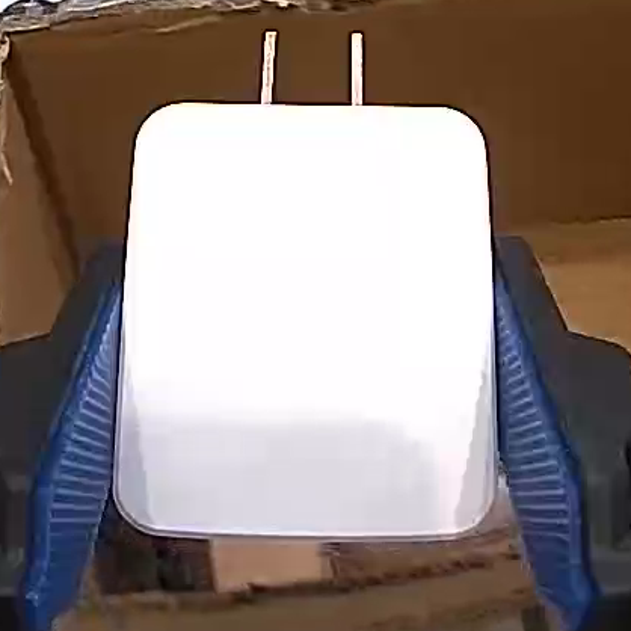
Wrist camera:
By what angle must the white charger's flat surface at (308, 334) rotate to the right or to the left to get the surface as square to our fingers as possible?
turn it to the right by 1 degree

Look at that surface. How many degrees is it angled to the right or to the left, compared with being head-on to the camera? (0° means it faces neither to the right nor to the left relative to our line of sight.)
0 degrees

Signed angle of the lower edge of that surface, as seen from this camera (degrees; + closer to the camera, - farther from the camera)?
5

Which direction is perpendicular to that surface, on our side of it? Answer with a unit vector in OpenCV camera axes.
x=0.01, y=-0.11, z=-0.99

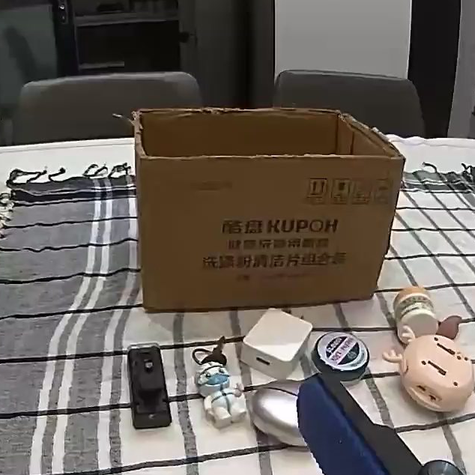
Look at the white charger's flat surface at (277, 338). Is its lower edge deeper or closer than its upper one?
closer

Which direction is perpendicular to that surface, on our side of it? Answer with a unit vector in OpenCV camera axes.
x=0.07, y=-0.85, z=-0.53

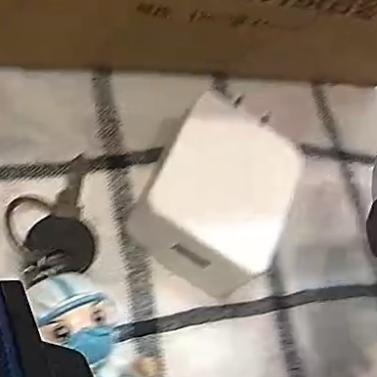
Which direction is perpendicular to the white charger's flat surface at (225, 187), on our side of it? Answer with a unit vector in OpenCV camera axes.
x=0.42, y=-0.44, z=-0.79

